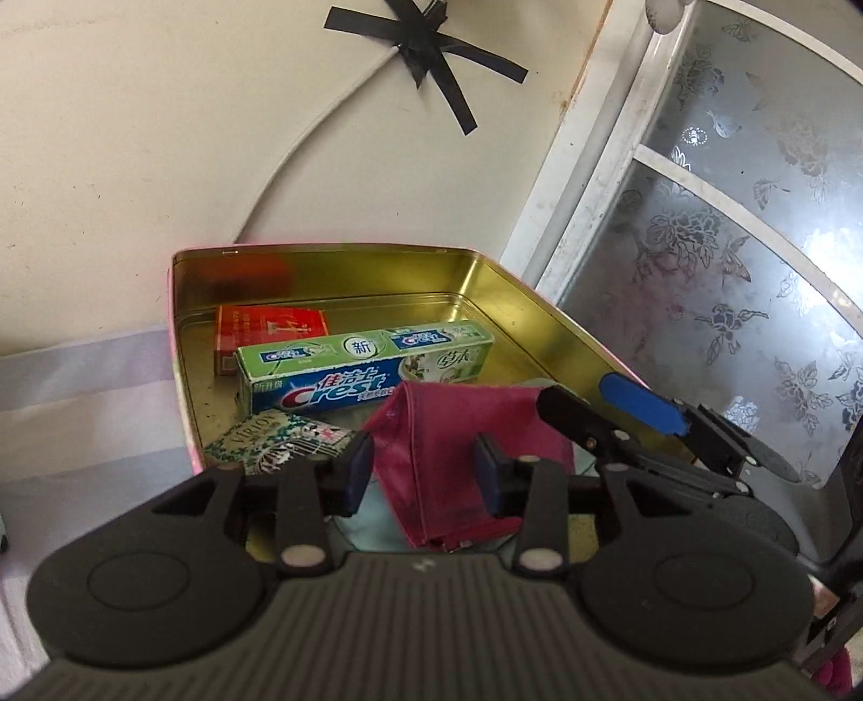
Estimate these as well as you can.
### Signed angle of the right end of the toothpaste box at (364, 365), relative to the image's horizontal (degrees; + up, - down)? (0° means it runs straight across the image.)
10

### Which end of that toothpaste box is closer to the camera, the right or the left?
left

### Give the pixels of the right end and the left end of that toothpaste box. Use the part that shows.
(493, 342) and (235, 387)

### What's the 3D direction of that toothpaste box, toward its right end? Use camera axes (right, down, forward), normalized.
[0.79, -0.14, 0.60]

